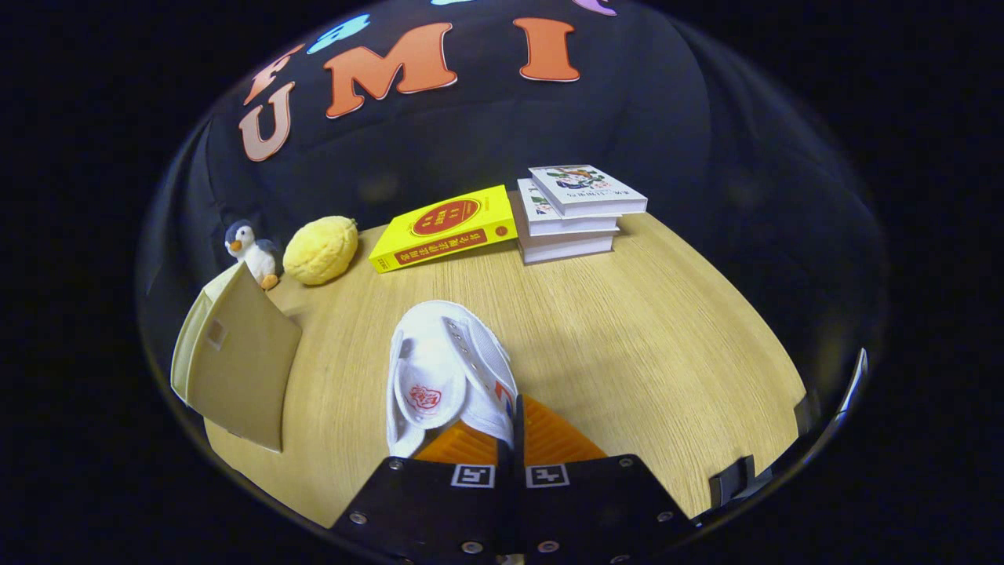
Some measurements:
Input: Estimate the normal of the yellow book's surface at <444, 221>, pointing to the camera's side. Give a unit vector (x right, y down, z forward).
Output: [-0.25, -0.68, -0.69]
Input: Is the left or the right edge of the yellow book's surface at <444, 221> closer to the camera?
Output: Right.
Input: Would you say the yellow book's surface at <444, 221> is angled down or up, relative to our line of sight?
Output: Up.
